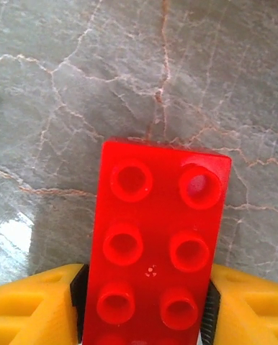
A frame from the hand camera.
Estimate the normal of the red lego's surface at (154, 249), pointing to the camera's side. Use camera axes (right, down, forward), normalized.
[-0.01, 0.16, -0.99]
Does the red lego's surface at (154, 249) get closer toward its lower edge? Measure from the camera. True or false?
false
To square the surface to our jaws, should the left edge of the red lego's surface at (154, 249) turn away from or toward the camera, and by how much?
turn it 1° away from the camera
